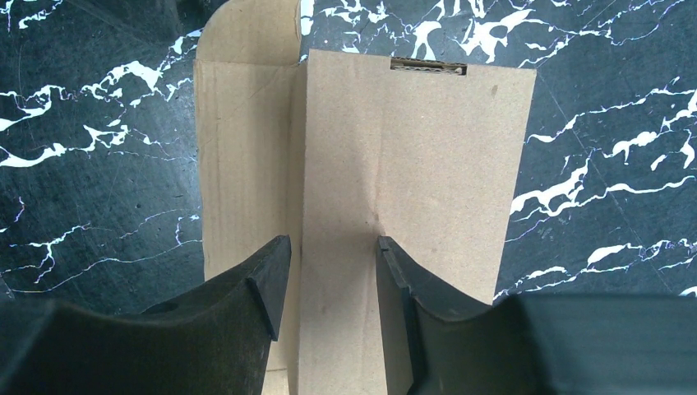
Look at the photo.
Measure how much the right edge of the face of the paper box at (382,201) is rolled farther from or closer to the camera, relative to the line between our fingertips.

5 degrees farther from the camera

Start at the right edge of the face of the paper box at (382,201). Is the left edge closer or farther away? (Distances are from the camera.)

closer

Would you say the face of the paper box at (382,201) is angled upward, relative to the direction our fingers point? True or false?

true

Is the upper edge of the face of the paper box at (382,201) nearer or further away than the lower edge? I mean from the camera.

nearer

